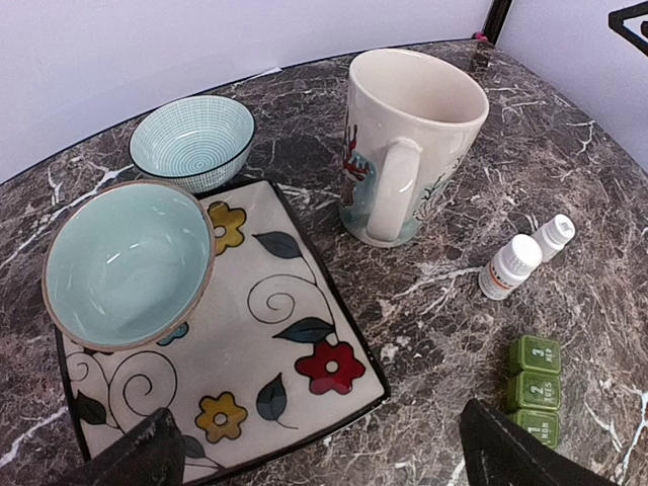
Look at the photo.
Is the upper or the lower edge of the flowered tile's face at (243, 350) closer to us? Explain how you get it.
Normal (right, down, forward): [0.07, -0.55, -0.83]
Result: Lower.
